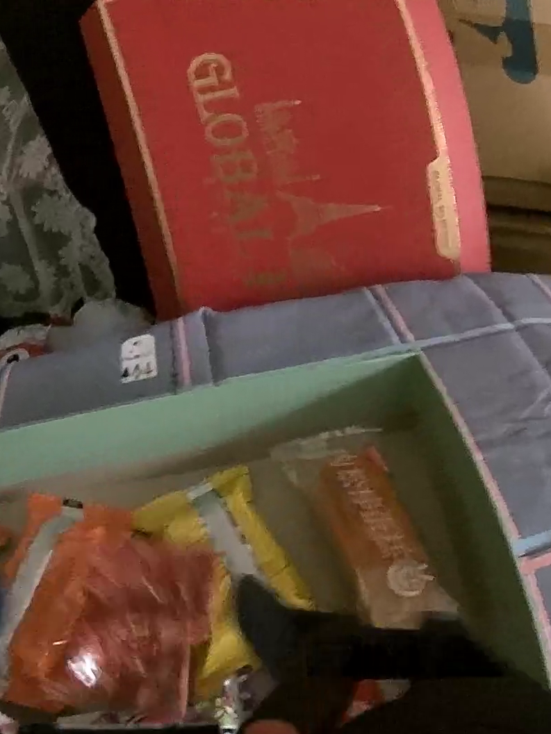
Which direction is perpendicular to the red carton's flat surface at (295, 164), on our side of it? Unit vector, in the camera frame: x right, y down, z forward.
x=-0.05, y=0.36, z=-0.93
